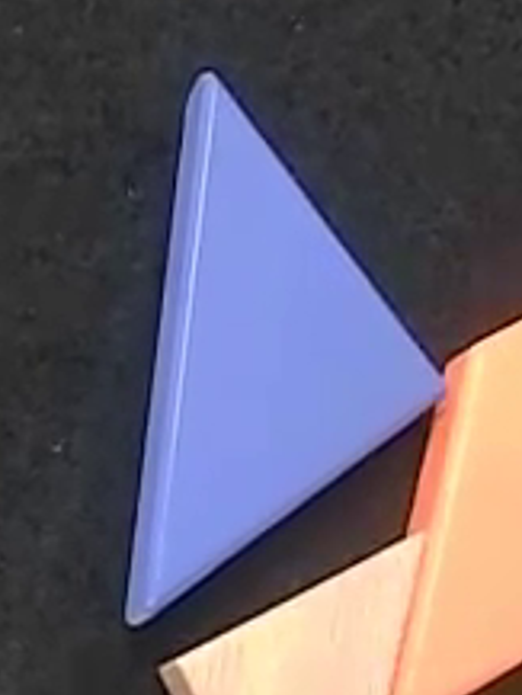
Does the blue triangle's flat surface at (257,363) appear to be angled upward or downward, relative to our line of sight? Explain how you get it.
Normal (right, down, forward): [0.37, -0.29, -0.89]
Result: up
